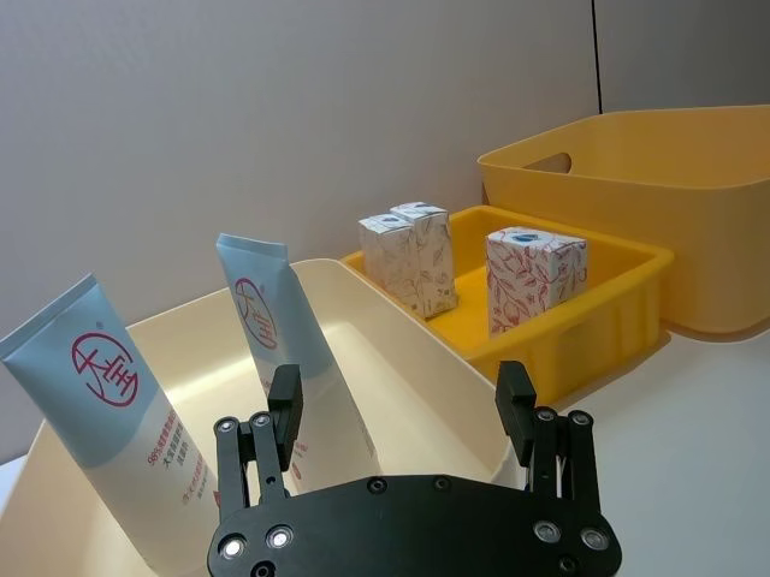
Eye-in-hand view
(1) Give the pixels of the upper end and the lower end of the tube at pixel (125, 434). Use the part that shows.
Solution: (40, 295) and (209, 571)
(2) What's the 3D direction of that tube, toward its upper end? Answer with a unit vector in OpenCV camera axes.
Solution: [-0.34, -0.90, -0.27]
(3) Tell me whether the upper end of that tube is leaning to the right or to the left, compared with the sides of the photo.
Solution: To the left.
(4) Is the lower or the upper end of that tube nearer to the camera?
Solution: The upper end.
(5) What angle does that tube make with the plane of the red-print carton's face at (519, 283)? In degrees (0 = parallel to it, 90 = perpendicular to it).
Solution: 5 deg.
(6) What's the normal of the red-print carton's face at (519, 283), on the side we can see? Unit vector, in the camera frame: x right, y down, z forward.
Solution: [-0.84, 0.36, -0.41]
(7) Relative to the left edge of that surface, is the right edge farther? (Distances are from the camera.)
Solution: No.
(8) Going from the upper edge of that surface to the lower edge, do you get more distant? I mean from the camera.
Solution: Yes.
